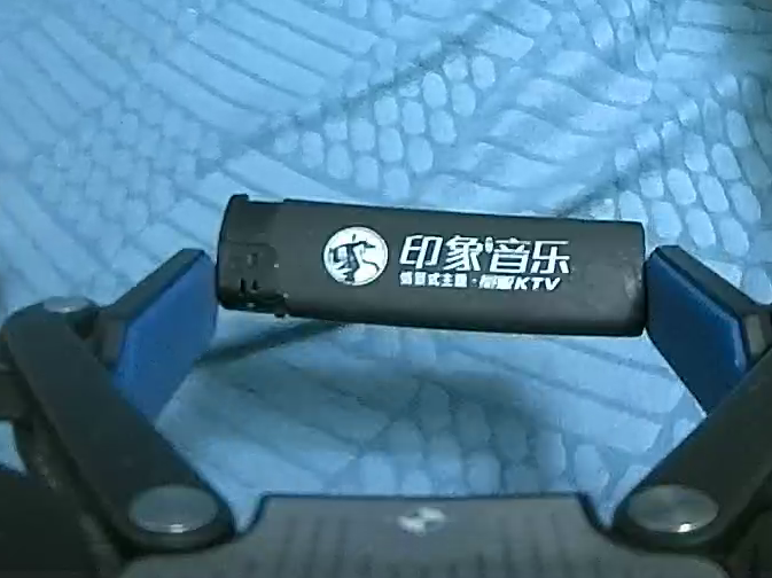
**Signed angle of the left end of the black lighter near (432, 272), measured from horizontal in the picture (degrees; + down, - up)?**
-4

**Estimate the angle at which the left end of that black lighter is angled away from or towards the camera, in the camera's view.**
1 degree away from the camera

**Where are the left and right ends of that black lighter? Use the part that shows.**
(216, 254) and (648, 282)

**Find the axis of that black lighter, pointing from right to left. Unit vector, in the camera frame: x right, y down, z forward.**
[-1.00, -0.07, 0.07]

